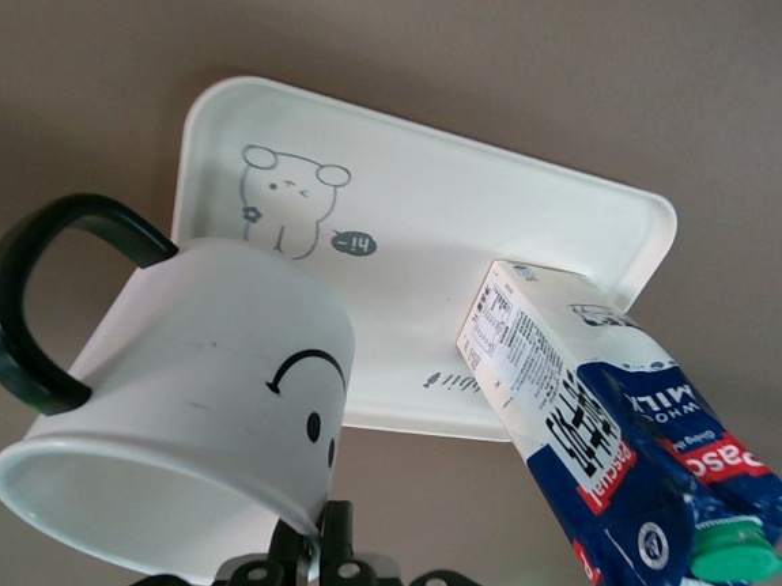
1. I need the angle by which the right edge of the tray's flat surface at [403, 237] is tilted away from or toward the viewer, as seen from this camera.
14° away.
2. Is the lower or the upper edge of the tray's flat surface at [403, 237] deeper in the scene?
Lower.
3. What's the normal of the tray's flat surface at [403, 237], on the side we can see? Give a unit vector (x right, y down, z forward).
[0.20, 0.53, -0.82]
